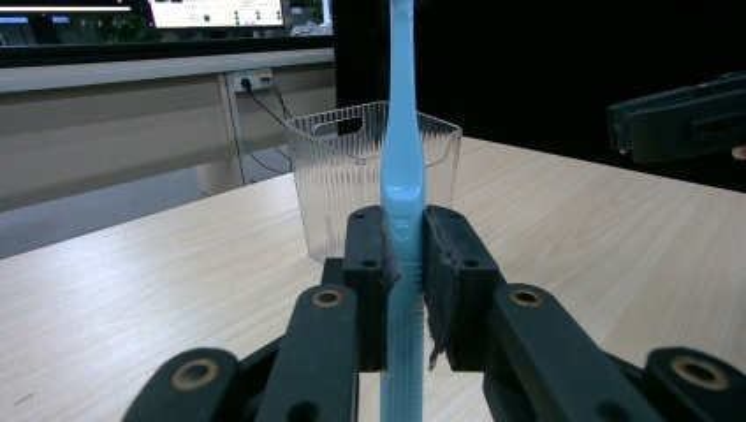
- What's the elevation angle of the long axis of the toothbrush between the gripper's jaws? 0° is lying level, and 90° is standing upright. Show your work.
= Ends: upper (402, 0); lower (404, 421)
Axis, lower to upper (right, down, forward): [-0.01, -1.00, -0.07]
Up: [-0.02, -0.90, -0.43]
Result: 68°
